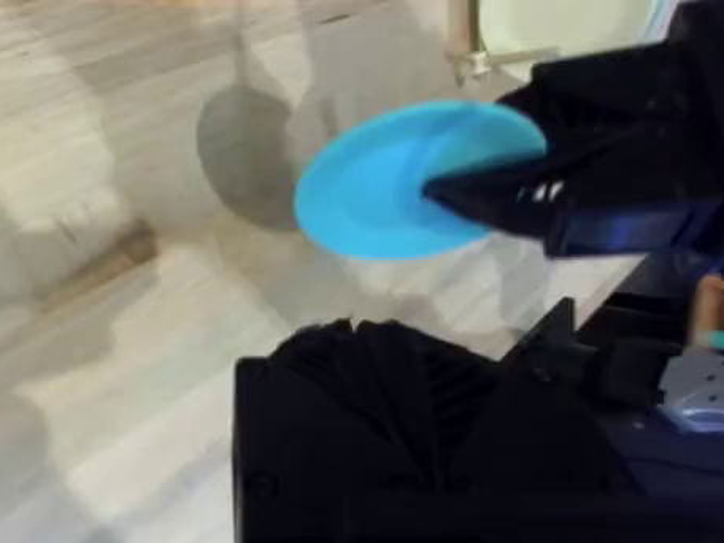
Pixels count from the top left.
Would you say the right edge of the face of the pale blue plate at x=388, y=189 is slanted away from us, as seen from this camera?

yes

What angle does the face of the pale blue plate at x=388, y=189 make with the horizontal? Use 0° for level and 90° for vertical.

53°

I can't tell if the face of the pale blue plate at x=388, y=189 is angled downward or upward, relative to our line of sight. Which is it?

down

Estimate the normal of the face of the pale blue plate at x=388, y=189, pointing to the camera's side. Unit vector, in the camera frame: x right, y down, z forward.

x=0.15, y=0.82, z=-0.56

